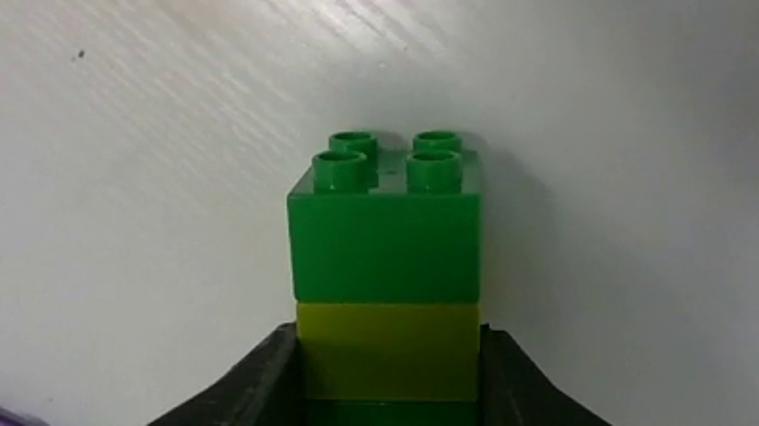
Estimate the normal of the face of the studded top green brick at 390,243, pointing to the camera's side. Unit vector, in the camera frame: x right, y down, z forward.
[-0.10, 0.33, -0.94]
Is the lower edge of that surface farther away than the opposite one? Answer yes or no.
yes
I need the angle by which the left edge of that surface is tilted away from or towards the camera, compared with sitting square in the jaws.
3 degrees away
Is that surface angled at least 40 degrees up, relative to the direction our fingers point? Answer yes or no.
no
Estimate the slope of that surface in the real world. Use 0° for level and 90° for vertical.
2 degrees
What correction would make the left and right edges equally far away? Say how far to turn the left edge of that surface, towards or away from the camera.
turn it 5 degrees towards the camera
